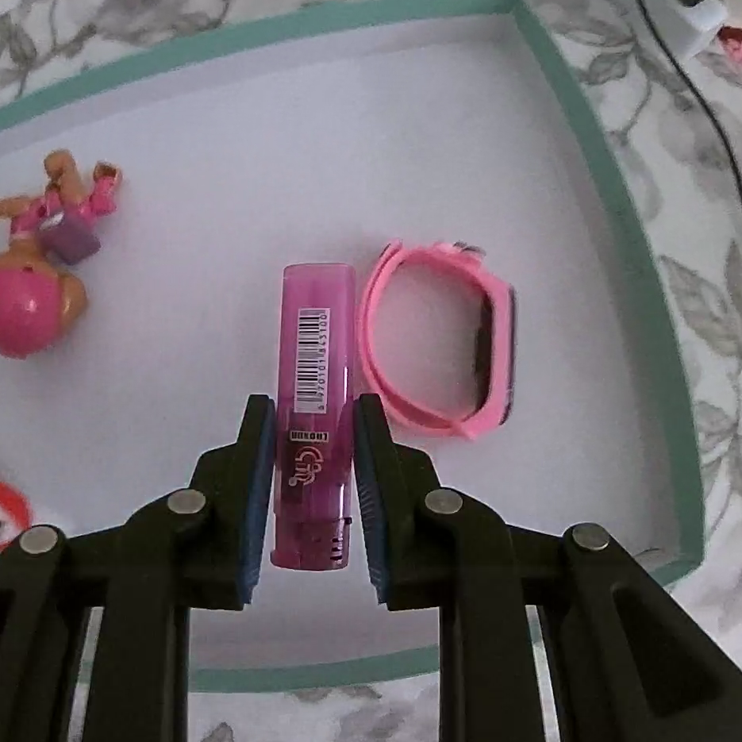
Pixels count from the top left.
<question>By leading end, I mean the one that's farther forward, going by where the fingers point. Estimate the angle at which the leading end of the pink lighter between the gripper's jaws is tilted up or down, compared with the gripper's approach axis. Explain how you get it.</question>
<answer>Ends: upper (320,263); lower (308,570)
Axis, lower to upper (right, down, forward): x=0.03, y=-1.00, z=0.01
Fingers: x=-0.12, y=-0.43, z=0.90
Result: Up by 64 degrees.</answer>
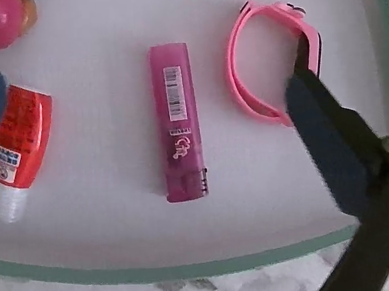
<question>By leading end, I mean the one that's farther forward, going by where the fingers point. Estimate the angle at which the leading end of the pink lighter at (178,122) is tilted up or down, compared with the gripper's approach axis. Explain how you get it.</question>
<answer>Ends: upper (168,43); lower (189,201)
Axis, lower to upper (right, down, forward): x=-0.14, y=-0.98, z=-0.13
Fingers: x=-0.13, y=-0.69, z=0.72
Result: Up by 53 degrees.</answer>
